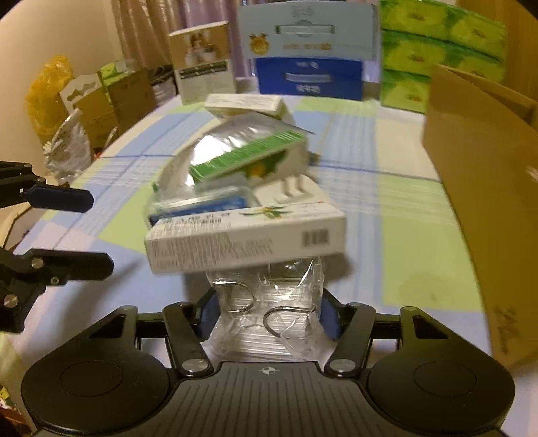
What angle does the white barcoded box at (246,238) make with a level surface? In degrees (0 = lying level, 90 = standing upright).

4°

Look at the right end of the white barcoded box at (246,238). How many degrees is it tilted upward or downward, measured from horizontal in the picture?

up by 8°

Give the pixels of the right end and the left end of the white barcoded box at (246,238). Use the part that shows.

(346,224) and (146,251)

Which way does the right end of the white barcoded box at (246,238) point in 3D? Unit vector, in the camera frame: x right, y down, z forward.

[0.99, -0.13, 0.11]

